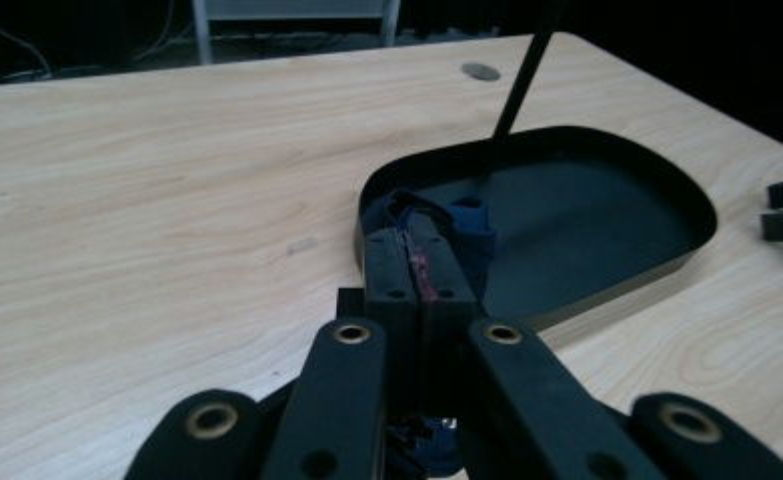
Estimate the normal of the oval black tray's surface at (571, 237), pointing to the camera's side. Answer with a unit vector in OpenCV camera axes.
[0.18, -0.68, -0.71]

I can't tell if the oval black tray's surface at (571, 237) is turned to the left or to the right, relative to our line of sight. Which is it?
Right.

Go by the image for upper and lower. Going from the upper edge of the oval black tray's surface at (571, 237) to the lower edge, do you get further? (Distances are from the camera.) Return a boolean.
False

